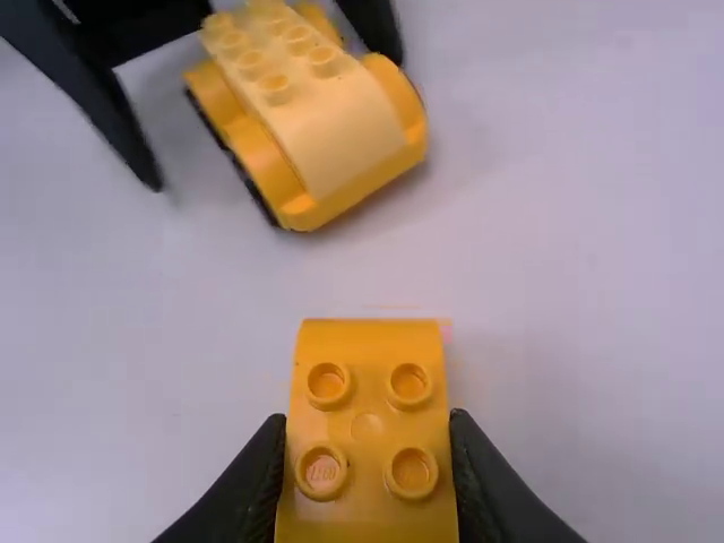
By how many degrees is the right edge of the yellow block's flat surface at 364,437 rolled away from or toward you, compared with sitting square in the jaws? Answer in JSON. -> {"direction": "toward", "degrees": 1}
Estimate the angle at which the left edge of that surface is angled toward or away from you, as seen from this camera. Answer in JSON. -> {"direction": "away", "degrees": 2}
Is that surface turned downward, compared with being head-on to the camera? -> nope
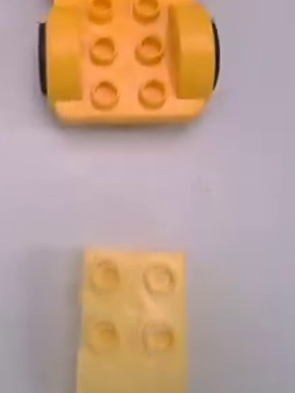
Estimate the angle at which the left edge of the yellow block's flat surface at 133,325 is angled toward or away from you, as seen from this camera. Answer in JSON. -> {"direction": "toward", "degrees": 4}
